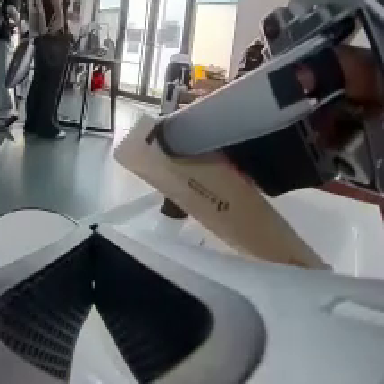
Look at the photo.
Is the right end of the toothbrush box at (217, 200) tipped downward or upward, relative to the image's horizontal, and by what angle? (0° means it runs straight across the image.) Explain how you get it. Ends: right (324, 269); left (123, 137)
Result: 33° downward
